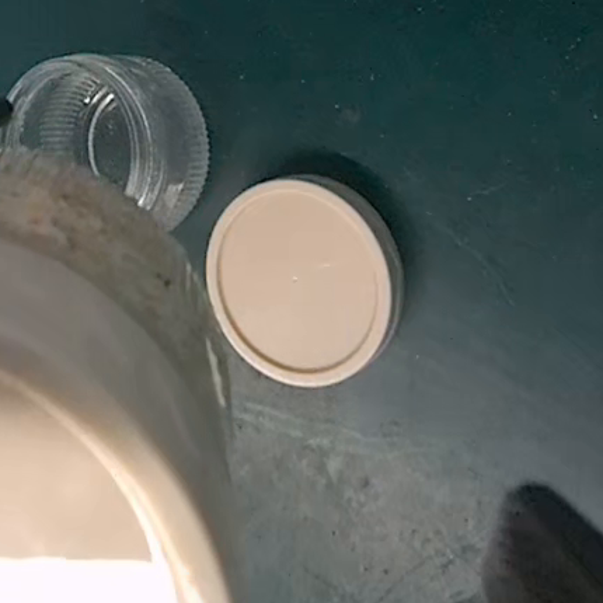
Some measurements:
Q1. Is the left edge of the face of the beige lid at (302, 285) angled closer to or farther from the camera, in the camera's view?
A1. Farther from the camera

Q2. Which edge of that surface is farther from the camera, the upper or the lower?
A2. The lower edge

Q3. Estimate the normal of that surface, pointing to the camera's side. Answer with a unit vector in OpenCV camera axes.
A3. x=-0.30, y=0.17, z=-0.94

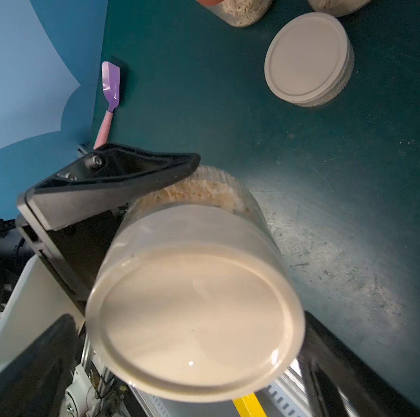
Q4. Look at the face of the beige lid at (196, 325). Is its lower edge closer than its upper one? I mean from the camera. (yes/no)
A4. No

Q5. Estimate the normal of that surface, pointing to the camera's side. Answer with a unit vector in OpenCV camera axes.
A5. x=0.03, y=0.40, z=-0.91

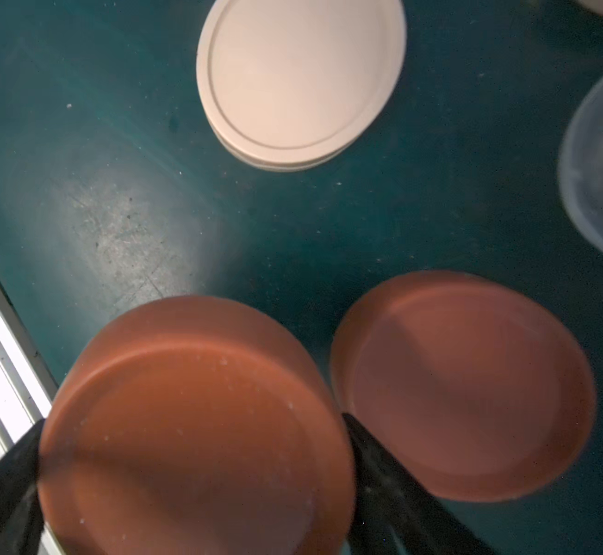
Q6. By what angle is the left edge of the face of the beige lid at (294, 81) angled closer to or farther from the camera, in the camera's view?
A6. Closer to the camera by 7 degrees

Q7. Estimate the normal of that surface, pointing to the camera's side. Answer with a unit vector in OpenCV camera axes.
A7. x=0.16, y=0.12, z=-0.98

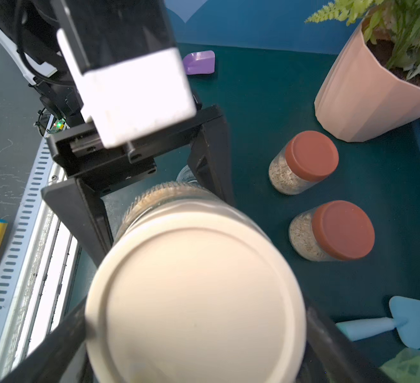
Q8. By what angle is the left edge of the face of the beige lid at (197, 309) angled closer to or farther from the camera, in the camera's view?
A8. 0 degrees

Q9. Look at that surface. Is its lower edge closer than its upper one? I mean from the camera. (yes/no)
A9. No

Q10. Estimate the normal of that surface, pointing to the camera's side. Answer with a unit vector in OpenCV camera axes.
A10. x=0.07, y=0.09, z=-0.99

